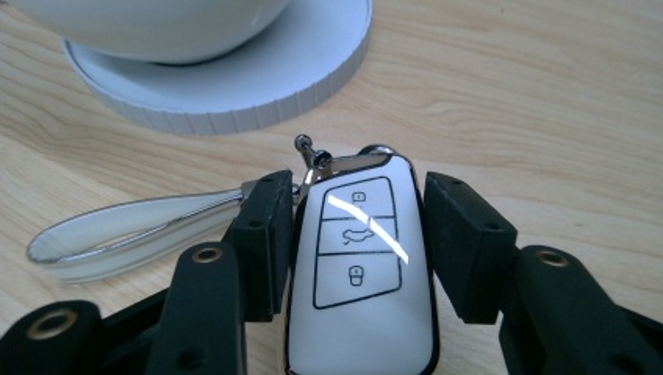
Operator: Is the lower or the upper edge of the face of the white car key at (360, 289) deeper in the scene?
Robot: The upper edge
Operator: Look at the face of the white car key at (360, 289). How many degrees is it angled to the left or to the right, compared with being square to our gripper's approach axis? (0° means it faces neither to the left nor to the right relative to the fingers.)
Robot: To the left by 4°
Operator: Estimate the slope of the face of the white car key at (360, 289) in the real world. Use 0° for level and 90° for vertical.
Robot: 5°
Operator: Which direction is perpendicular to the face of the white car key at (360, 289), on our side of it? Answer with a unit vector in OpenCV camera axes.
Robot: x=-0.05, y=-0.45, z=-0.89
